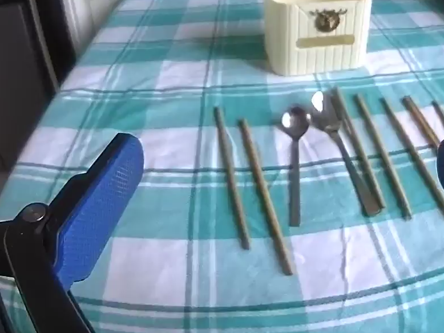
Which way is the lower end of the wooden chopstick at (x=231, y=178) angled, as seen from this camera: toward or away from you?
Toward me.

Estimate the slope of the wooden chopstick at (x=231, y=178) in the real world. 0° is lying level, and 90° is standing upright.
0°.

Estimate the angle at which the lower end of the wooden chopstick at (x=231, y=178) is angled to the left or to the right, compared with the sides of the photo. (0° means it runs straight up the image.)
To the right by 12°.

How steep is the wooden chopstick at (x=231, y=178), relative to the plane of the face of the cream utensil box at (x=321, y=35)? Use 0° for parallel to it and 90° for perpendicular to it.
86°.

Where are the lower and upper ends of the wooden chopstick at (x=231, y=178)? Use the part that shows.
(x=247, y=249) and (x=217, y=106)

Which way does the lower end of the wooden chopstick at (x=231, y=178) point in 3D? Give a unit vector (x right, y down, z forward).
[0.12, 0.71, -0.69]

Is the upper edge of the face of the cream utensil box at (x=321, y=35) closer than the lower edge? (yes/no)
Yes.

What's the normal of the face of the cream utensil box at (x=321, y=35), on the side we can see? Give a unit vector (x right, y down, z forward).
[0.05, 0.73, -0.68]

